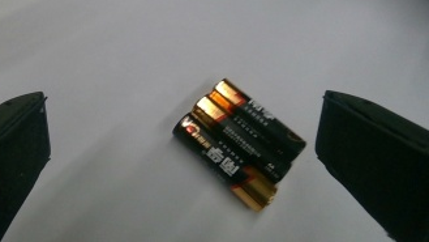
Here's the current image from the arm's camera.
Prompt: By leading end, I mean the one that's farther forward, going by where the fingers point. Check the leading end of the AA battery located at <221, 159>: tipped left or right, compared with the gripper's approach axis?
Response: left

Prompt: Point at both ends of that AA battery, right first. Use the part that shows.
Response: <270, 202> and <179, 122>

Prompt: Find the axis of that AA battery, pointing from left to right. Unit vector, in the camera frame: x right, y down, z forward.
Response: [0.76, 0.64, -0.10]

